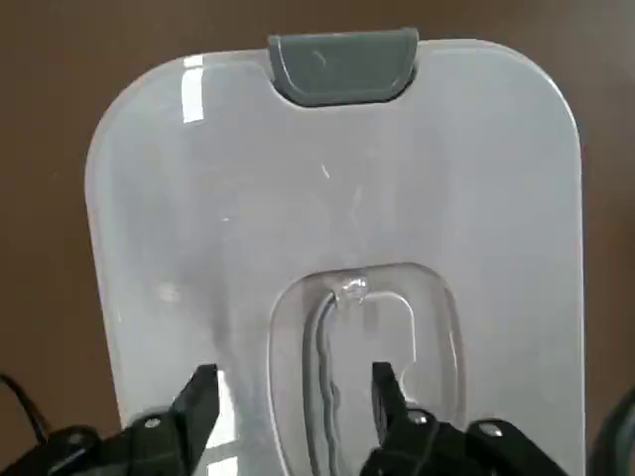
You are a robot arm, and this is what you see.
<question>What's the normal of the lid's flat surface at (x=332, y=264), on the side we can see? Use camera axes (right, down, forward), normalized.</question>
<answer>(0.10, 0.14, -0.99)</answer>
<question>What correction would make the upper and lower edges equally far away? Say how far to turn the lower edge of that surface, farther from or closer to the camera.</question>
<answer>turn it closer to the camera by 12 degrees</answer>
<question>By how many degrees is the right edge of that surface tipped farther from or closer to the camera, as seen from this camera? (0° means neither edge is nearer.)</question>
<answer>farther by 8 degrees</answer>
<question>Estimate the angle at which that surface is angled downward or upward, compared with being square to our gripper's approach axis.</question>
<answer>down by 2 degrees</answer>
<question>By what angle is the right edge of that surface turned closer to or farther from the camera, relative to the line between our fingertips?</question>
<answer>farther by 6 degrees</answer>
